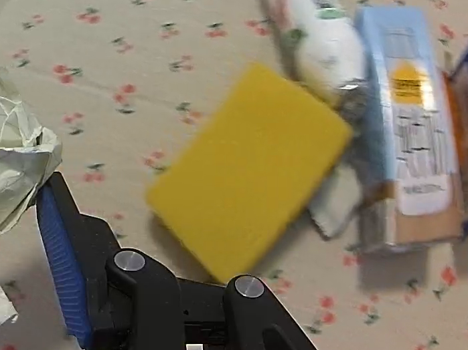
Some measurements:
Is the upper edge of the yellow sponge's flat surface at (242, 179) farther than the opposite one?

Yes

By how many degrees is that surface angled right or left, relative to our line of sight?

Left by 1°

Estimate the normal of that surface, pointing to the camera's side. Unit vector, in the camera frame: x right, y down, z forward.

x=-0.03, y=-0.18, z=-0.98

